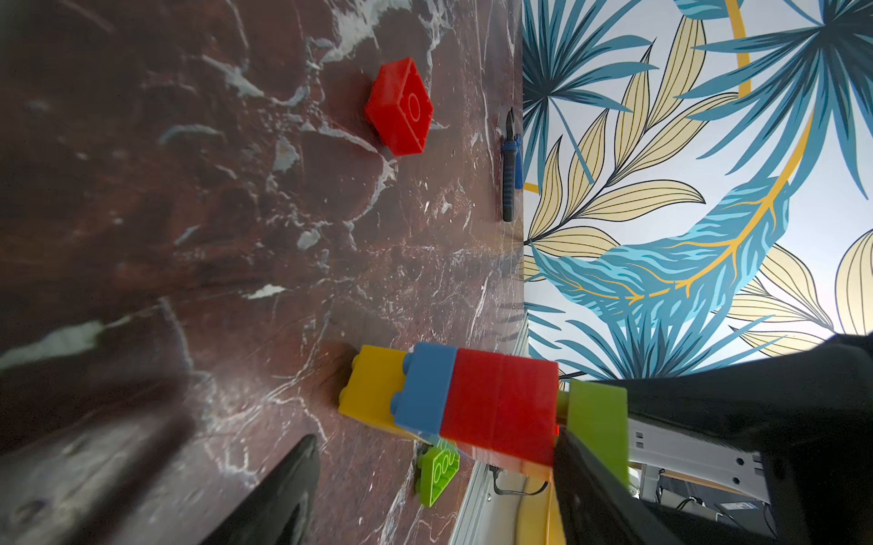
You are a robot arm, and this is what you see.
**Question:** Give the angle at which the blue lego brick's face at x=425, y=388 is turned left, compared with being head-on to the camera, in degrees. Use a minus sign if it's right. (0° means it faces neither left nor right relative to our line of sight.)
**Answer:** 20

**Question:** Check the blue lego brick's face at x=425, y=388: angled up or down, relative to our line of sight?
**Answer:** up

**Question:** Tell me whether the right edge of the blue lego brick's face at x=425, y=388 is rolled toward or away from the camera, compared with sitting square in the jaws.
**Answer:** toward the camera

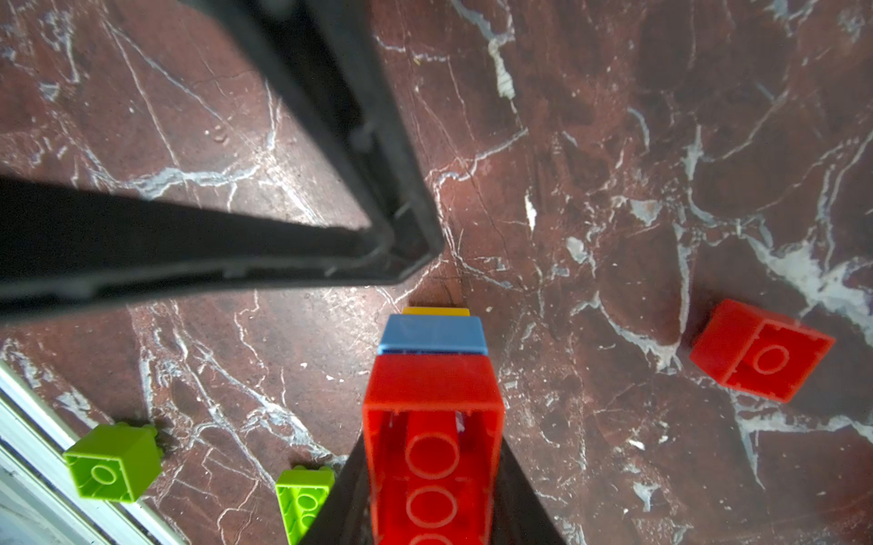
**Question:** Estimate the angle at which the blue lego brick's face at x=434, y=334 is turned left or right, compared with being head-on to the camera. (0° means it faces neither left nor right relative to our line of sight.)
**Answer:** 1 degree right

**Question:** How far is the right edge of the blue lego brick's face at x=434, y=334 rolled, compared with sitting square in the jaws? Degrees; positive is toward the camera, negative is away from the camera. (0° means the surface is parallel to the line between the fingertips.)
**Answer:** 0

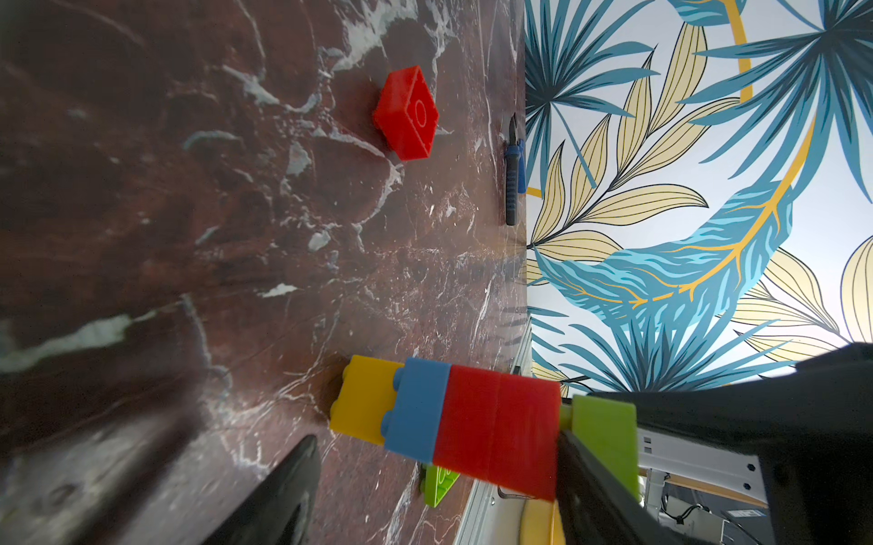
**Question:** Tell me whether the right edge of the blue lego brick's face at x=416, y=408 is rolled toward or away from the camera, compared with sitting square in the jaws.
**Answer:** toward the camera

